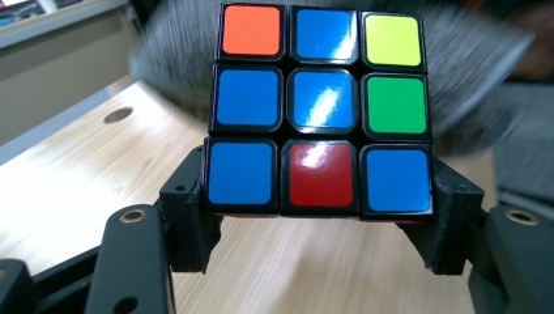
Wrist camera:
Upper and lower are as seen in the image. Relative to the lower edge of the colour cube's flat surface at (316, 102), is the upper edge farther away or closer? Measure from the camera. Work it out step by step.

Normal (right, down, forward): x=0.00, y=-0.15, z=-0.99
Result: Farther away.

